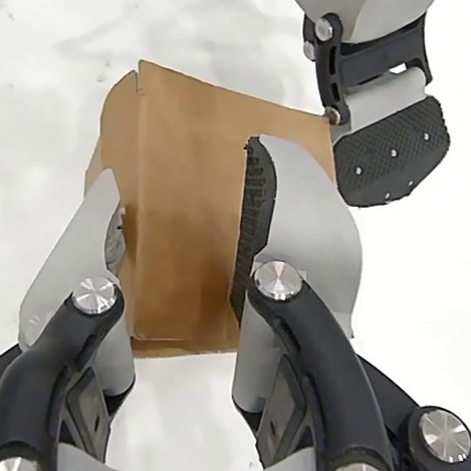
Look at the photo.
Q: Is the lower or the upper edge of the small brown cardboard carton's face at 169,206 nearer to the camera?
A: Lower.
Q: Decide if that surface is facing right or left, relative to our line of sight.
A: Right.
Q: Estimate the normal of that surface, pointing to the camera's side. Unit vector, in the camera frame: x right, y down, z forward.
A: [0.62, -0.16, -0.77]
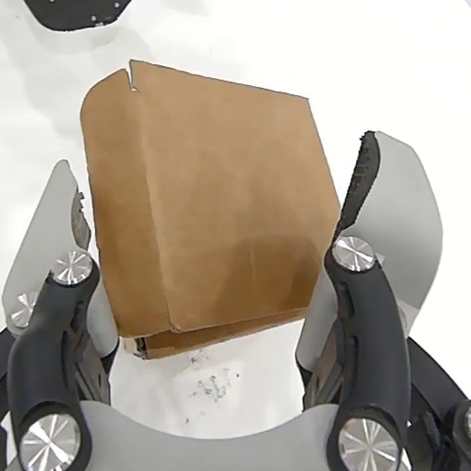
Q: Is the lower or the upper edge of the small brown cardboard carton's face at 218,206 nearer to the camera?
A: Lower.
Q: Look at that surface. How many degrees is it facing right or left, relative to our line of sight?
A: 34° right.
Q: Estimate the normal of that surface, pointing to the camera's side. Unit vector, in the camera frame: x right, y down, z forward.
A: [0.56, -0.28, -0.78]
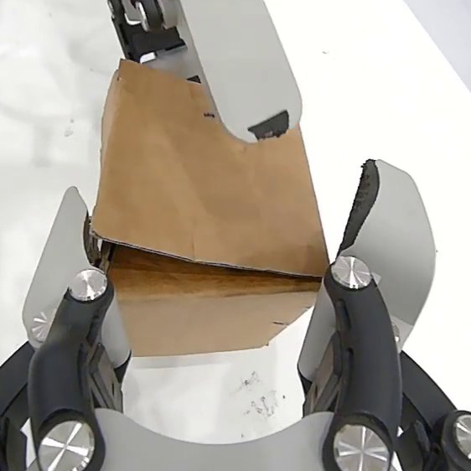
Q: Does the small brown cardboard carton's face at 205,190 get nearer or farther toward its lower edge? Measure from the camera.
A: Nearer.
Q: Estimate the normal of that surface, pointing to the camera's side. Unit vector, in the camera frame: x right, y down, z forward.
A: [0.36, -0.40, -0.84]
